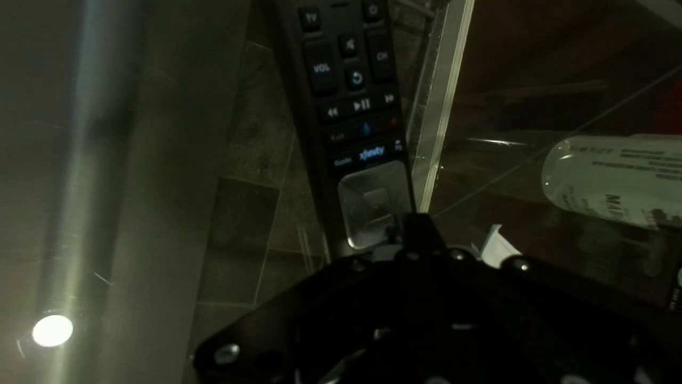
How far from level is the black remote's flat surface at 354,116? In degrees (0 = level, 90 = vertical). 5 deg
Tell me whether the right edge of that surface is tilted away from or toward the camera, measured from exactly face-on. away
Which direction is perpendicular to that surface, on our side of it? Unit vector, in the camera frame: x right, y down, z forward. x=0.31, y=0.20, z=-0.93
